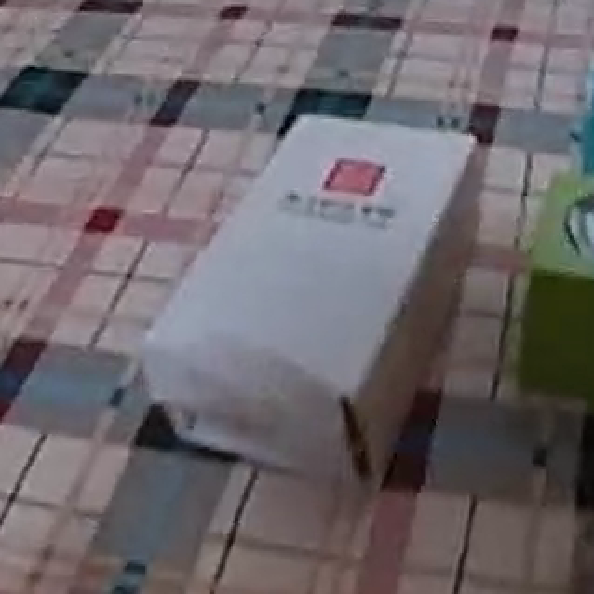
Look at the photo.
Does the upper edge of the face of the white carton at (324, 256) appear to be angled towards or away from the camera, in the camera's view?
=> Away
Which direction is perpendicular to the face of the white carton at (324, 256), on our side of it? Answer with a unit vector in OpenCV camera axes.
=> x=-0.08, y=-0.73, z=-0.68
